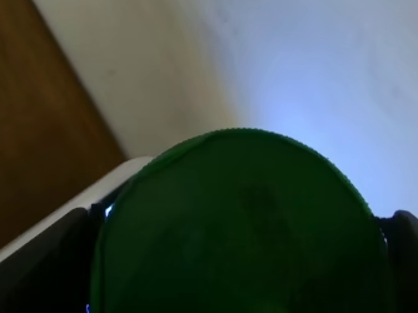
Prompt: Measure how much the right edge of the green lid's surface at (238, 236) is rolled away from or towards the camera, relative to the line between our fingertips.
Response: 6° away from the camera

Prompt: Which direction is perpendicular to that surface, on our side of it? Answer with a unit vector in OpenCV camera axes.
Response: [0.05, -0.11, -0.99]

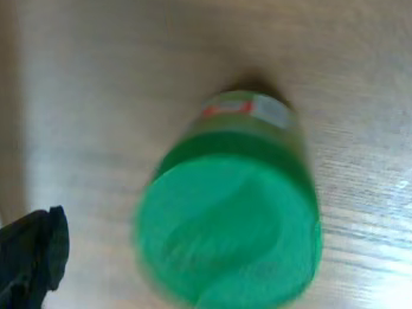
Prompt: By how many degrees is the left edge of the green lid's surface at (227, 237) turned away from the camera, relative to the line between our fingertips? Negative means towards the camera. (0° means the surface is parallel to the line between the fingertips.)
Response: 5

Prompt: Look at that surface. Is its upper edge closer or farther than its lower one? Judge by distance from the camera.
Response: Closer

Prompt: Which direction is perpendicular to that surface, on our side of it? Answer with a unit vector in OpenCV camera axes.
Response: [-0.17, 0.32, -0.93]

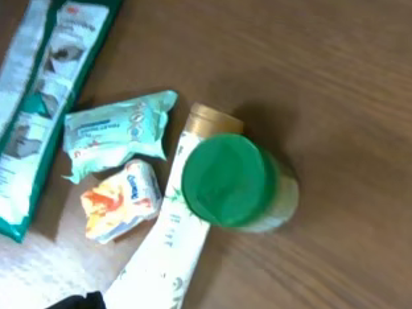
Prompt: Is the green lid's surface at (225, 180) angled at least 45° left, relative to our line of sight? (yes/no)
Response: No

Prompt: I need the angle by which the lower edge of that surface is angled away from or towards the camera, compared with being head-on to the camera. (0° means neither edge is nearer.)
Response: 10° towards the camera

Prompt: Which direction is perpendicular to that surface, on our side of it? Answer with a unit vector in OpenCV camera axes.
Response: [-0.47, -0.22, -0.86]

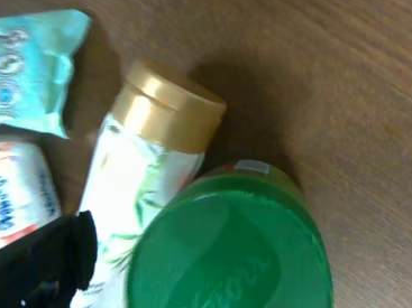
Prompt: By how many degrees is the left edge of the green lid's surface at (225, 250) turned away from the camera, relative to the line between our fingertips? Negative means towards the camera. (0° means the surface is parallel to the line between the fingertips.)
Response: 1

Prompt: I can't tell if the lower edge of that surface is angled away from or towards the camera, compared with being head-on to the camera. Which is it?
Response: Away from the camera

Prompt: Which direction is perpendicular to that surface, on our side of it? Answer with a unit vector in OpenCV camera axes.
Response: [-0.16, 0.08, -0.98]

